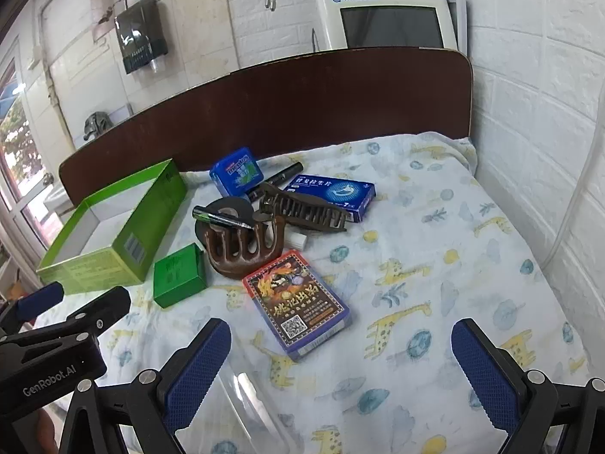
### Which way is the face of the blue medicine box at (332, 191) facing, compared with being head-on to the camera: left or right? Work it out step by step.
Normal (right, down, forward): [-0.23, -0.74, -0.64]
Result: left

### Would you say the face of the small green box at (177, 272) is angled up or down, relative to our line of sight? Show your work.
Normal (right, down, forward): [-0.21, -0.74, -0.64]
Result: up

